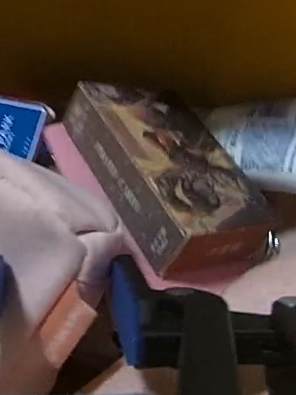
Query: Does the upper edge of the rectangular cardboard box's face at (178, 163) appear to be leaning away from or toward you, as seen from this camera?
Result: away
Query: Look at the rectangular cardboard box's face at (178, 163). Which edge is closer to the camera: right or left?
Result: left
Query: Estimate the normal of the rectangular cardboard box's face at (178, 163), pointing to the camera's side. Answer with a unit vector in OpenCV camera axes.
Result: (0.37, -0.70, -0.61)
